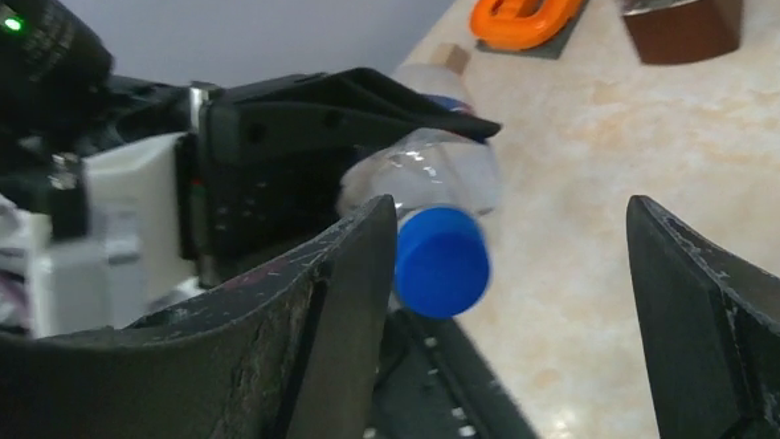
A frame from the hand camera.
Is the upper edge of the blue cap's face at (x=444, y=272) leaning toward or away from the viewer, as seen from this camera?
toward the viewer

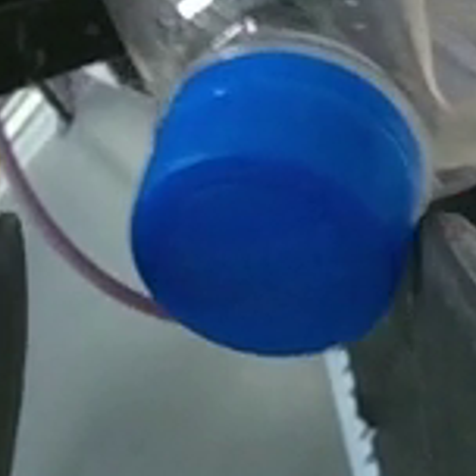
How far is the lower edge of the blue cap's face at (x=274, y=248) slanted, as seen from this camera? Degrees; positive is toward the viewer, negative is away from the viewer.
-36

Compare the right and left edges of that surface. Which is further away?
the left edge

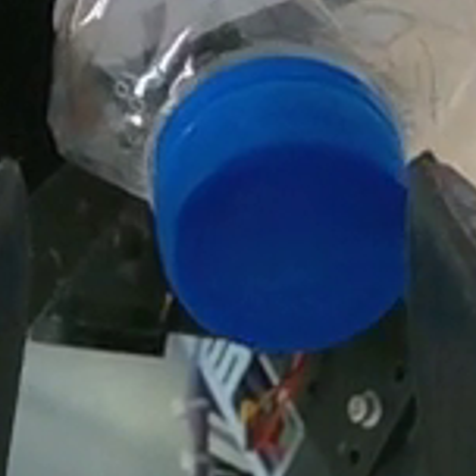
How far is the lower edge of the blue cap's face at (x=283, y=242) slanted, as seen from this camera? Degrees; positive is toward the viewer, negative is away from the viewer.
-33

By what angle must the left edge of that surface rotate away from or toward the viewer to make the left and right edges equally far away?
turn it away from the viewer by 4 degrees

